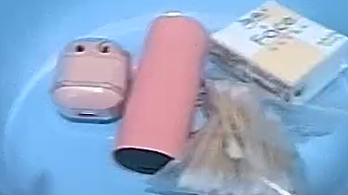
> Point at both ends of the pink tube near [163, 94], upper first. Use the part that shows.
[181, 15] and [145, 173]
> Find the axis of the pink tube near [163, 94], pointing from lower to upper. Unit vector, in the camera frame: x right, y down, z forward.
[0.17, -0.83, 0.53]
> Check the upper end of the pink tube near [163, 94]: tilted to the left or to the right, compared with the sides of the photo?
to the right
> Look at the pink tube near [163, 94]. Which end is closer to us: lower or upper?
the lower end
